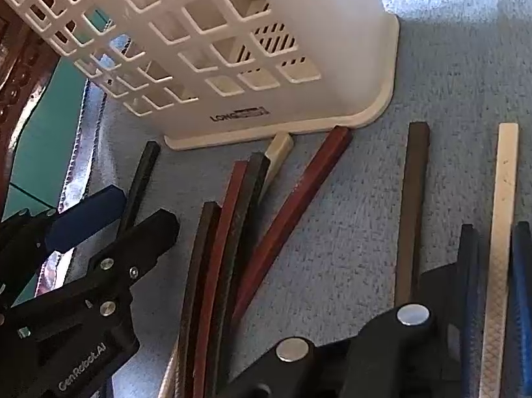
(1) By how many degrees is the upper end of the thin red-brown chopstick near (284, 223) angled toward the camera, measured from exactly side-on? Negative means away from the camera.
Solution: 7
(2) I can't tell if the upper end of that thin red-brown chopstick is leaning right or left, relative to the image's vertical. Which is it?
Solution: Right
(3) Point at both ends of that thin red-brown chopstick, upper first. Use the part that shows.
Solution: (346, 127) and (229, 321)
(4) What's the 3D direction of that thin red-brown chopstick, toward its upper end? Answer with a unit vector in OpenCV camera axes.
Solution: x=0.55, y=-0.83, z=-0.10
